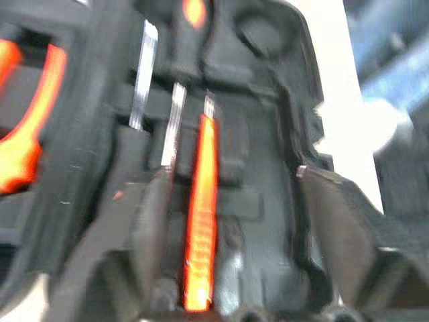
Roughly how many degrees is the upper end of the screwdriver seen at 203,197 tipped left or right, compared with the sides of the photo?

4 degrees right

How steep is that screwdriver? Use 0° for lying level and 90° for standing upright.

2 degrees

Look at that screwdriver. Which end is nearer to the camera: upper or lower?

the lower end

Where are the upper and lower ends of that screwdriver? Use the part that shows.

211,94 and 195,311

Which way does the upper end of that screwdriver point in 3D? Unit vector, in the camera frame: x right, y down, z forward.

(0.05, -0.90, 0.44)

